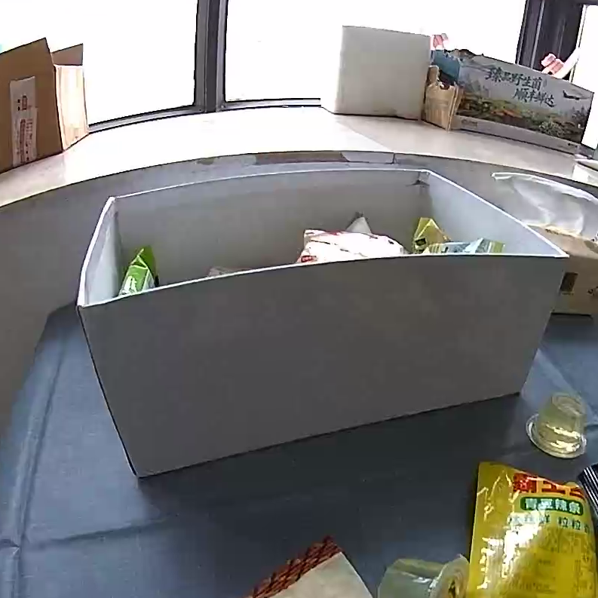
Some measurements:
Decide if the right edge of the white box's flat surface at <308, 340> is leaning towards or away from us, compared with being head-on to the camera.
Away.
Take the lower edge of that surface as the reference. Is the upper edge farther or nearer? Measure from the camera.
Nearer.
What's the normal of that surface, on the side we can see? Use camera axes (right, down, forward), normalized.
(0.28, 0.46, -0.84)
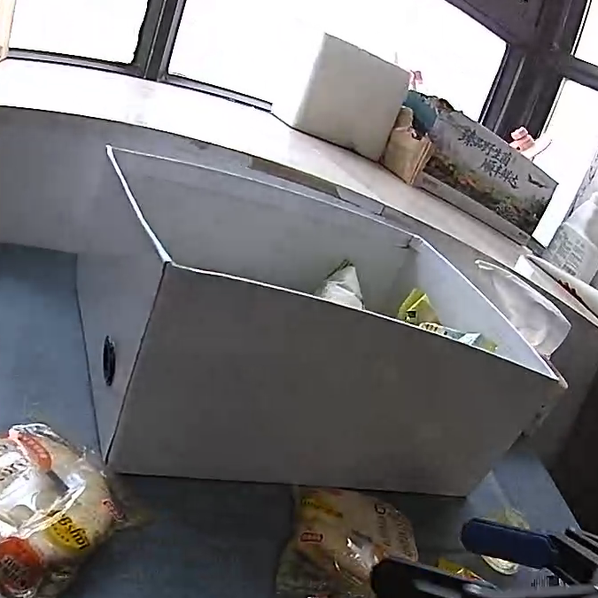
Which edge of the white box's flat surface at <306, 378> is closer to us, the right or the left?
Left.
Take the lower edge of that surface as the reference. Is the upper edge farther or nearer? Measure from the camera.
Nearer.
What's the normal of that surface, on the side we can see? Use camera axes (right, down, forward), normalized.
(0.36, 0.51, -0.78)
